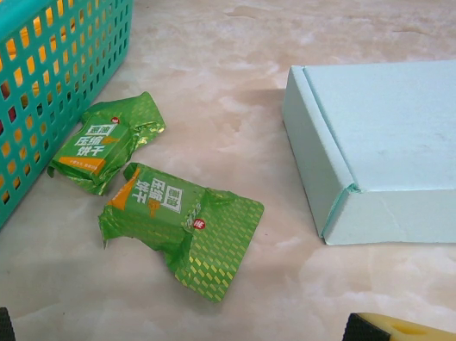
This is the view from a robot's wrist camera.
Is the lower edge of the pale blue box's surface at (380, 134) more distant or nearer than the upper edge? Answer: Nearer
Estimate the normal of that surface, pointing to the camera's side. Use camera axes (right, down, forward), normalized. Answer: x=0.06, y=-0.69, z=-0.72
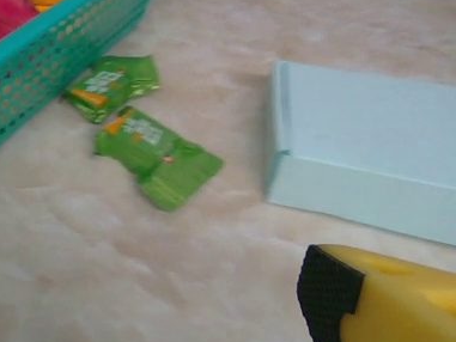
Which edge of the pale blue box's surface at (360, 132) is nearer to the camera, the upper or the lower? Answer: Lower
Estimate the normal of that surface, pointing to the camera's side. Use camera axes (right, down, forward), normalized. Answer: x=0.19, y=-0.68, z=-0.71
